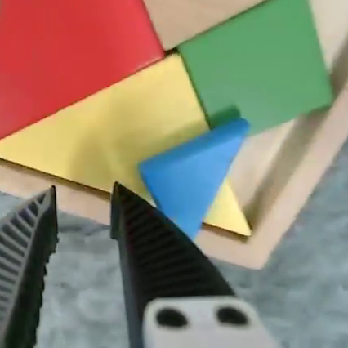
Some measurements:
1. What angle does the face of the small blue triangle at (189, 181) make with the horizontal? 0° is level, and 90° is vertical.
1°
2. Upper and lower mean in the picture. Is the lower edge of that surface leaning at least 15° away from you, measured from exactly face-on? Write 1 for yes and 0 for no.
1
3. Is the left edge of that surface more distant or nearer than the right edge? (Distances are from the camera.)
nearer
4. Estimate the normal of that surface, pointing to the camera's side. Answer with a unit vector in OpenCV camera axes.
(0.12, 0.41, -0.91)
